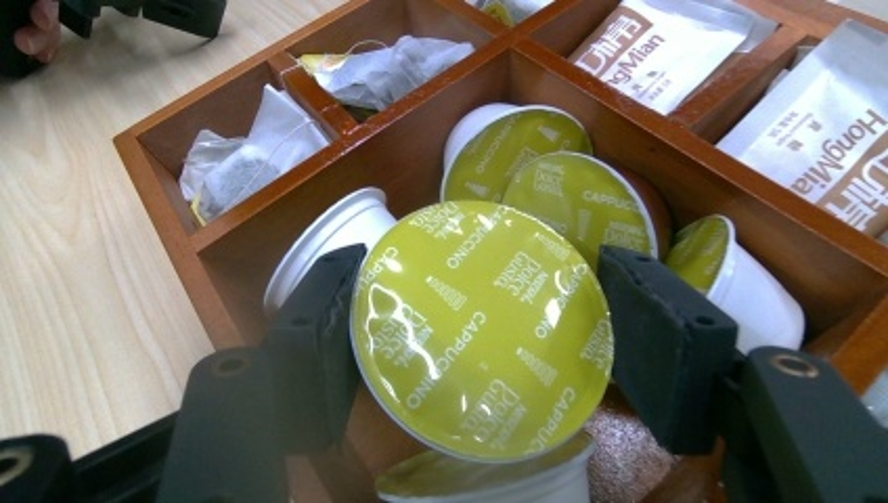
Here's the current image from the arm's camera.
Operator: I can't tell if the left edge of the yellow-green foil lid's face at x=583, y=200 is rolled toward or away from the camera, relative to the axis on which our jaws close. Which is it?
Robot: away from the camera
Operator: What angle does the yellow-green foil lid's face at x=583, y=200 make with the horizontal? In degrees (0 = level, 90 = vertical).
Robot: 56 deg
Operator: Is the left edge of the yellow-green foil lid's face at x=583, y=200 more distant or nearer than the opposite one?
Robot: more distant
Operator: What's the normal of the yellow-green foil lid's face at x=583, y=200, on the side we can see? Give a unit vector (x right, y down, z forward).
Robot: [-0.76, 0.17, -0.62]
